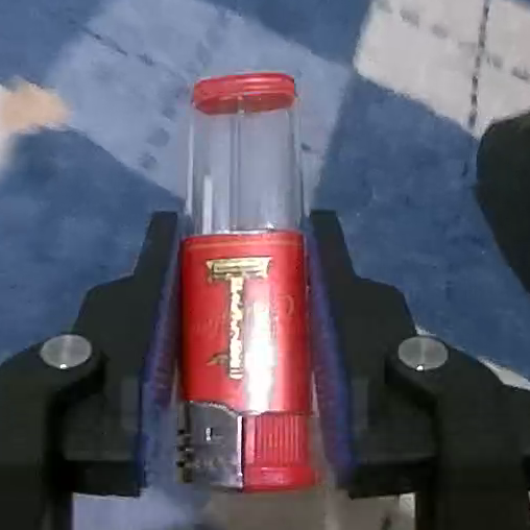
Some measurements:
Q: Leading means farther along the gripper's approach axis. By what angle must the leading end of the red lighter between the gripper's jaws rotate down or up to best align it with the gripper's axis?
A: Turn it 39 deg down
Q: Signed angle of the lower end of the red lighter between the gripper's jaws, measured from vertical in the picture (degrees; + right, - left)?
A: 1
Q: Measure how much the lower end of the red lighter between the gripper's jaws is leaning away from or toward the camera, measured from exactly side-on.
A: 19 deg toward
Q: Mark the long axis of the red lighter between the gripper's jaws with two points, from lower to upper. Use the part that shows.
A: [246, 491] and [240, 71]
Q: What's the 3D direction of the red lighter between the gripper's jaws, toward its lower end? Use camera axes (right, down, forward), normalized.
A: x=0.03, y=0.95, z=-0.31
